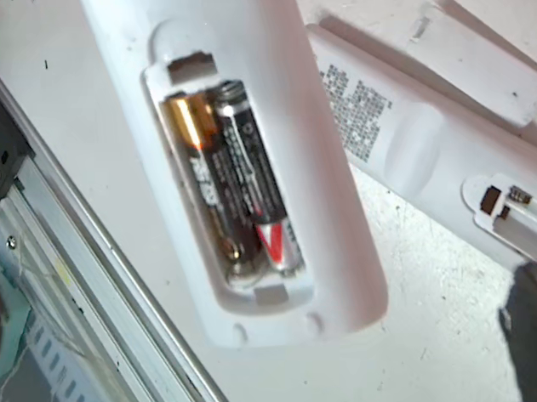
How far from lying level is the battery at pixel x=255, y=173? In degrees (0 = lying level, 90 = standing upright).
16°

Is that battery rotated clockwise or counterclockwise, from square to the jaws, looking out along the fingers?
counterclockwise

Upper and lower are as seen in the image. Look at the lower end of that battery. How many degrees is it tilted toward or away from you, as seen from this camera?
27° away from me

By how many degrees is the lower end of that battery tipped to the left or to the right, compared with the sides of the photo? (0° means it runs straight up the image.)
18° to the right

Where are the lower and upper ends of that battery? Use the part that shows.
x=288, y=273 and x=225, y=82

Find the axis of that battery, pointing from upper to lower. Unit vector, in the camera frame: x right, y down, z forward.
[0.31, 0.82, 0.48]

